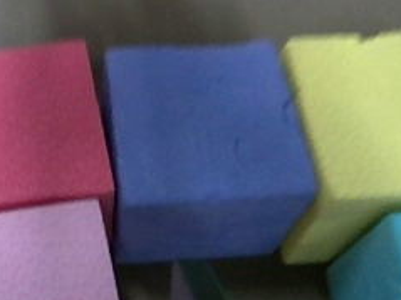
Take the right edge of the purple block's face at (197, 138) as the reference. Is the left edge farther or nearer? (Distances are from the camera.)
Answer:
Nearer.
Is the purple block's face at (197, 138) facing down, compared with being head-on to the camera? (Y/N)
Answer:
N
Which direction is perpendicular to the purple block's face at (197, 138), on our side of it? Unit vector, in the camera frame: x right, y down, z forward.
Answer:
x=0.14, y=-0.43, z=-0.89
